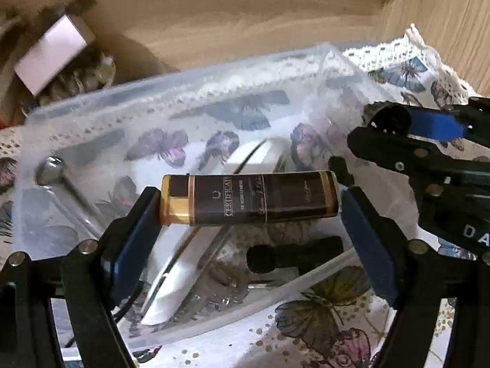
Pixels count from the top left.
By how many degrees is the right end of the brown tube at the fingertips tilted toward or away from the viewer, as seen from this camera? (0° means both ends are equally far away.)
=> away by 7 degrees
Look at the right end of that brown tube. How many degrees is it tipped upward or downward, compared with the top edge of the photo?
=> up by 2 degrees
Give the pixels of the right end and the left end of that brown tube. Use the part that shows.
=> <337, 193> and <159, 200>
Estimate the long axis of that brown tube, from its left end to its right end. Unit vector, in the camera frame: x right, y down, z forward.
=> (1.00, -0.03, 0.09)
